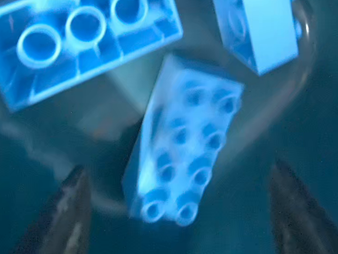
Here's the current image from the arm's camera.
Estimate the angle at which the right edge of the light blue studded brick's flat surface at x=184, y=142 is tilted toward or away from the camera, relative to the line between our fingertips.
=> 17° away
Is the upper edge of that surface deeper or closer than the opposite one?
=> closer
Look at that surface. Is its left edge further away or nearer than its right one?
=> nearer
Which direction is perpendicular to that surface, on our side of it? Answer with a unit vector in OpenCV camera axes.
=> [0.29, 0.52, -0.80]
